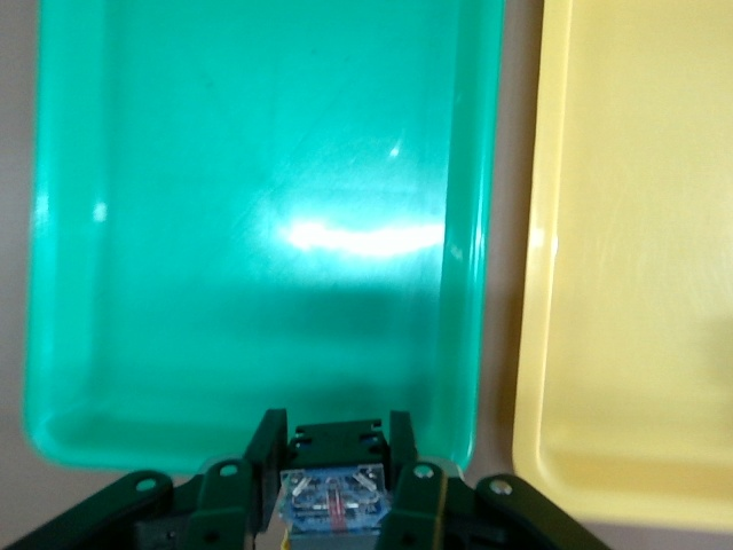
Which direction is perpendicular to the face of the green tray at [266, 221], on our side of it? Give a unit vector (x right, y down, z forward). (-0.02, 0.02, -1.00)
